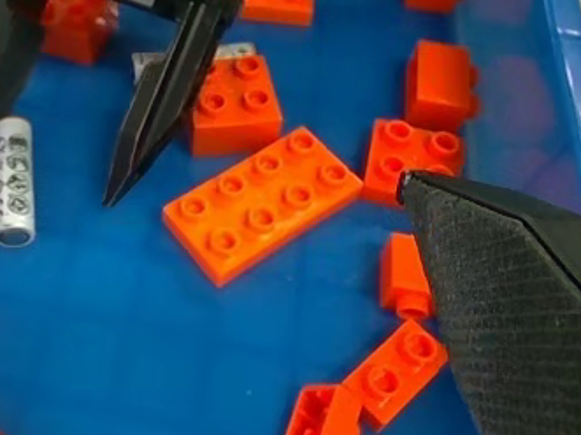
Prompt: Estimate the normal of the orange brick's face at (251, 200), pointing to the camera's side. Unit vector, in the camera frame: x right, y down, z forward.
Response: [0.17, -0.49, -0.85]

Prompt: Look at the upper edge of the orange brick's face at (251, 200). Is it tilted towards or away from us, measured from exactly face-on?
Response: away

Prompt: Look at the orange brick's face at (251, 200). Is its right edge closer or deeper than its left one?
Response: deeper

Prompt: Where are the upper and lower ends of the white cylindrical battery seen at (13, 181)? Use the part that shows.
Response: (12, 116) and (14, 246)

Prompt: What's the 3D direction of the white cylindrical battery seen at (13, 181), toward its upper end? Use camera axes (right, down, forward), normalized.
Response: [-0.22, -0.87, 0.44]

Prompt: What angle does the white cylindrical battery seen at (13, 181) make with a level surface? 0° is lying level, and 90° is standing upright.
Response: 3 degrees

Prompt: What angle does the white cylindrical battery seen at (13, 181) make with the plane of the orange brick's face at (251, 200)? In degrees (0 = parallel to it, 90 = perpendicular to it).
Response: 0 degrees

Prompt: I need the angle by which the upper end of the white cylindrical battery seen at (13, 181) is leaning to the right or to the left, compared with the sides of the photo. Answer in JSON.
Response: {"direction": "left", "degrees": 1}

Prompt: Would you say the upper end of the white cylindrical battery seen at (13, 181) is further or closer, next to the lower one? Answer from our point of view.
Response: further

